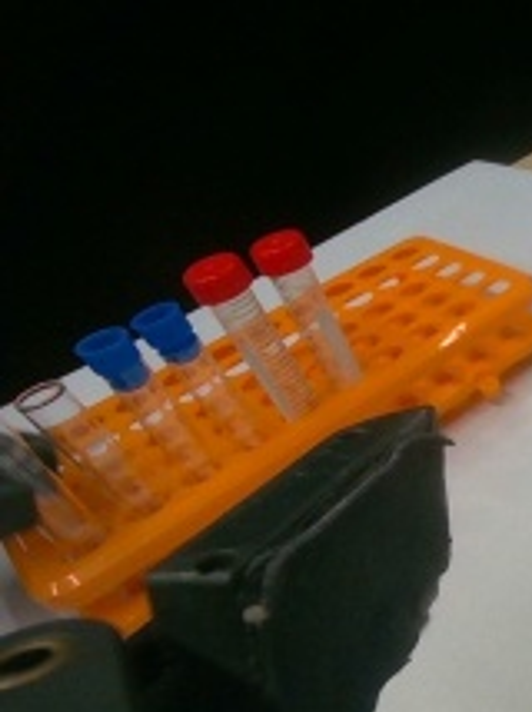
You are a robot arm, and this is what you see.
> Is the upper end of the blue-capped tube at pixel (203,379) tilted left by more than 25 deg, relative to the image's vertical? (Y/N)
Y
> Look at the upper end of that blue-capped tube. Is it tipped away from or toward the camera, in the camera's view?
toward
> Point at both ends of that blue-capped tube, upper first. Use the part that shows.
(149,306) and (254,447)
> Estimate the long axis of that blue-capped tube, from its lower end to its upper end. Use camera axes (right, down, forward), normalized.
(-0.34, -0.65, -0.68)
